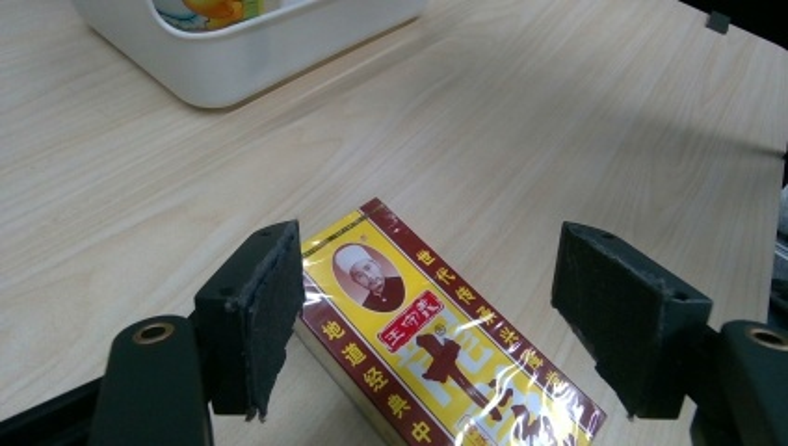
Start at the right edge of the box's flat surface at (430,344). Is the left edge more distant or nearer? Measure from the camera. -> Nearer
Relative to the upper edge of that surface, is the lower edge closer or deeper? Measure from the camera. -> Closer
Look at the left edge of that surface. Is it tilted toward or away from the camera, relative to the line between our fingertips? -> Toward
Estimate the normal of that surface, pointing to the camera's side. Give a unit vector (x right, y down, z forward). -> x=0.16, y=-0.58, z=-0.80
